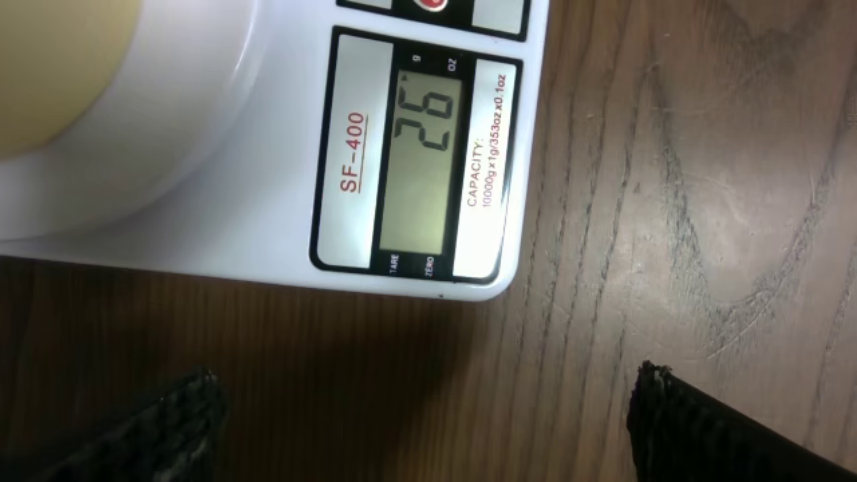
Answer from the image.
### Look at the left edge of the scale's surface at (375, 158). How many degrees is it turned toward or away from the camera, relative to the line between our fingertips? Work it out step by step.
Normal (right, down, forward): [0.16, 0.06, -0.99]
Line between the fingertips: [1.00, 0.01, -0.01]
Result: Toward the camera by 9 degrees

